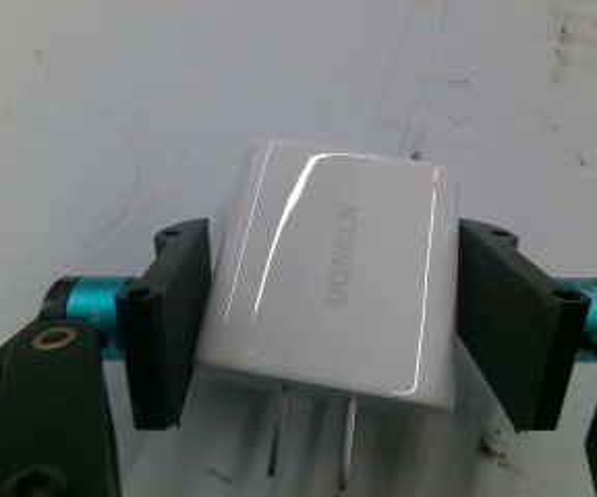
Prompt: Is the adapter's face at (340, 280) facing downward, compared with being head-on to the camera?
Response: No.

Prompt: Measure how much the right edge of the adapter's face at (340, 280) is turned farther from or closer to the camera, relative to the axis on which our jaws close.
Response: 0°.

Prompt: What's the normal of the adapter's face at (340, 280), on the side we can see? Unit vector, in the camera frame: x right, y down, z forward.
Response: (0.01, -0.38, -0.93)

